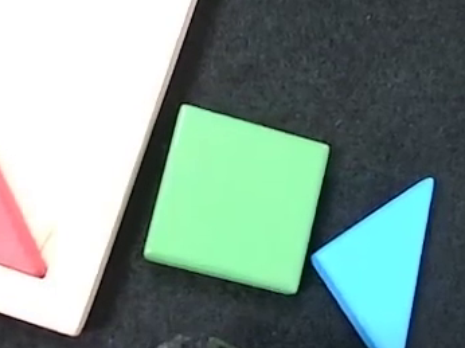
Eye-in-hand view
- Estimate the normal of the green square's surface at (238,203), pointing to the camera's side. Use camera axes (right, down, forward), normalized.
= [0.09, -0.21, -0.97]
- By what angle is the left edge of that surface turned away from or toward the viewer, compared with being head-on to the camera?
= Toward the viewer by 6 deg
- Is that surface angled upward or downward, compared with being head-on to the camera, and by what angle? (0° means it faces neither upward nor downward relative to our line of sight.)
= Upward by 10 deg
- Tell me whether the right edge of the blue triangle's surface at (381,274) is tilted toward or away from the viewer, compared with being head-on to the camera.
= Away from the viewer
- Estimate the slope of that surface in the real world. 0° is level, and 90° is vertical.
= 1 deg
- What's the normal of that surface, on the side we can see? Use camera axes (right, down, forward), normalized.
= [0.08, -0.21, -0.97]
